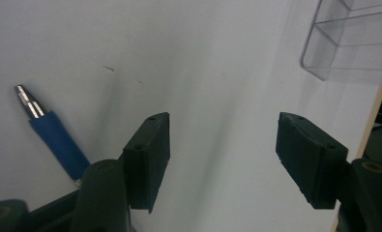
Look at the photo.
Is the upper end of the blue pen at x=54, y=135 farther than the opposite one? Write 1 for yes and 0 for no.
0
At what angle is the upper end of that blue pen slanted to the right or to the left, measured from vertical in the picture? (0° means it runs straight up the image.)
To the left by 36°
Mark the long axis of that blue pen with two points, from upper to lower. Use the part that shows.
x=18, y=85 and x=86, y=180
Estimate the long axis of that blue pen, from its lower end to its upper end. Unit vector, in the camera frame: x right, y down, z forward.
x=-0.38, y=-0.87, z=-0.33
